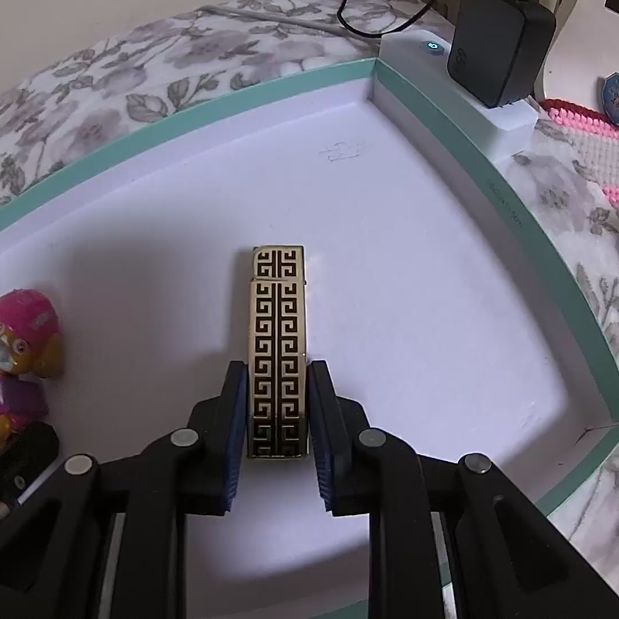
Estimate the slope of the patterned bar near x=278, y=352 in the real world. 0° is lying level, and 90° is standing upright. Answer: 1°
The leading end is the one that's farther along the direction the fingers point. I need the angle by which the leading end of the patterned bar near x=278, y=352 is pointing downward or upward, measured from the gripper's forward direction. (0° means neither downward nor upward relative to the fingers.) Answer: upward by 51°
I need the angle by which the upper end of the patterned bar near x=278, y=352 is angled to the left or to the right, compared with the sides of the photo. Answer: to the right by 1°
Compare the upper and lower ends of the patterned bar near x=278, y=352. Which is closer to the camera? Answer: the lower end
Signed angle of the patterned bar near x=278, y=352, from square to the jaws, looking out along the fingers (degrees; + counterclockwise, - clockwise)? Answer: -2
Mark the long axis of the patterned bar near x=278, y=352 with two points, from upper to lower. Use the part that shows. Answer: x=281, y=246 and x=276, y=458
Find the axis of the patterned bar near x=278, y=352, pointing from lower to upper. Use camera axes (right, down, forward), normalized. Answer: (-0.01, -0.94, 0.33)
